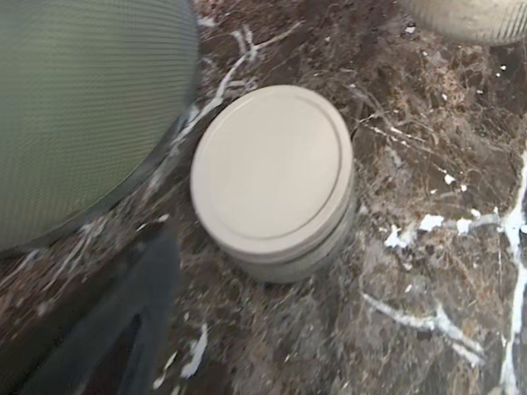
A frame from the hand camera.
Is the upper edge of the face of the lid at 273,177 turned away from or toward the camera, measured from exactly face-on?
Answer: Away.
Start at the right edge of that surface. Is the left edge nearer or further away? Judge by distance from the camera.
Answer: Further away.
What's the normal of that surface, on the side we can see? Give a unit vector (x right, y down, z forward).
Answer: x=-0.15, y=-0.30, z=-0.94
